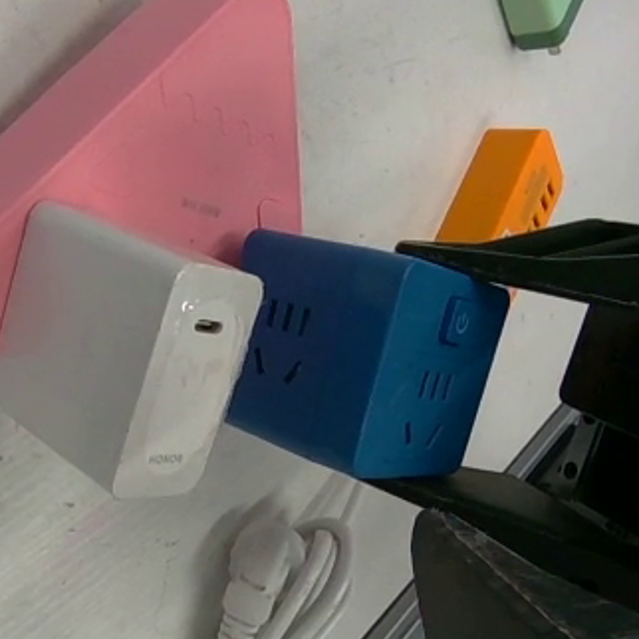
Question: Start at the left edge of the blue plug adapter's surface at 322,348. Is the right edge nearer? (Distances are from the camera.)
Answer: yes

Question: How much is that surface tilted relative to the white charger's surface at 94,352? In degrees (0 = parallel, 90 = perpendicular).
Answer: 2 deg

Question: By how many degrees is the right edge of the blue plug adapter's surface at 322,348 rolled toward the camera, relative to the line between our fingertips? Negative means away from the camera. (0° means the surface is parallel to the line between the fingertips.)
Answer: 41

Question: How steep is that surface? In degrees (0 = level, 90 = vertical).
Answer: 90 deg

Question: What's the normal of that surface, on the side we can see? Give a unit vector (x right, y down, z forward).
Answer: x=-0.58, y=-0.12, z=-0.81

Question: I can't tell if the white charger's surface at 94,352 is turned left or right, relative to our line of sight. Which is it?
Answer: left

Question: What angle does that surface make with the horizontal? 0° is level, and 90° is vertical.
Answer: 89 deg

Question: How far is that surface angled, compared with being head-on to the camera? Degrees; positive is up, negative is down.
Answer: 7

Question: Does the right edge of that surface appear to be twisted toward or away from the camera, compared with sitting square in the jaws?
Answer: toward

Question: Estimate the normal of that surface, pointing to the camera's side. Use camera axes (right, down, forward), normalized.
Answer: x=-0.55, y=-0.12, z=-0.82

